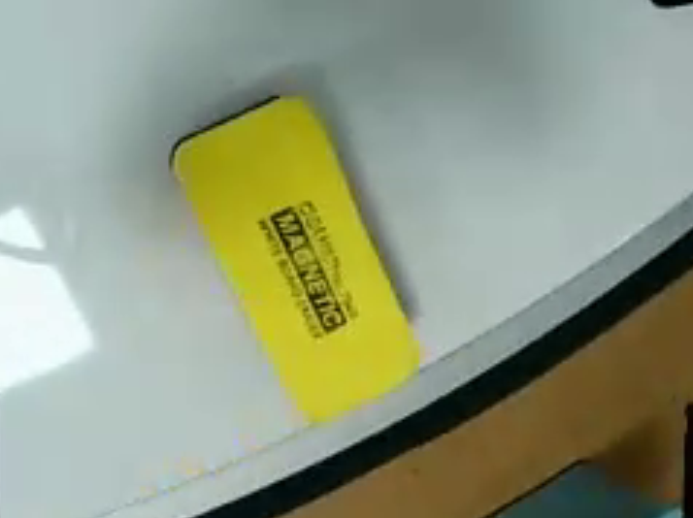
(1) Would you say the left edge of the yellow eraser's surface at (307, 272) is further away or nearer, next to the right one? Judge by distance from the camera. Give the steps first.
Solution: Normal (right, down, forward): x=0.30, y=0.24, z=-0.92
Result: nearer
